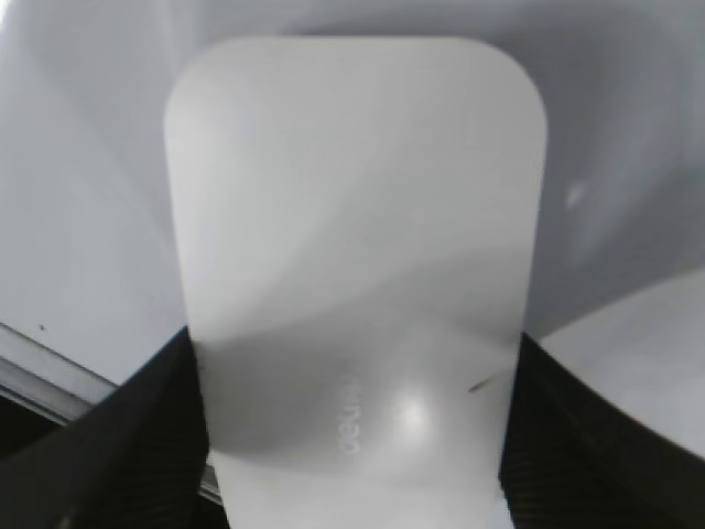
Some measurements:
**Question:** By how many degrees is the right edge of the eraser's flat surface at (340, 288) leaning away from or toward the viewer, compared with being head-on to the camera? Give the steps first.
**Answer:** Normal (right, down, forward): [-0.07, 0.41, -0.91]
Result: 6 degrees toward

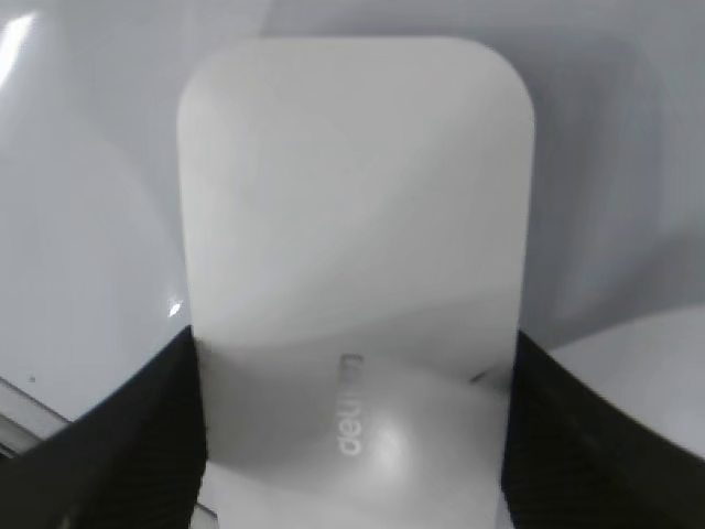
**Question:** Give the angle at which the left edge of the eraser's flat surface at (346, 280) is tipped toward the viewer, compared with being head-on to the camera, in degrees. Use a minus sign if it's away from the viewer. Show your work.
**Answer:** Normal (right, down, forward): [-0.09, 0.32, -0.94]
Result: -6

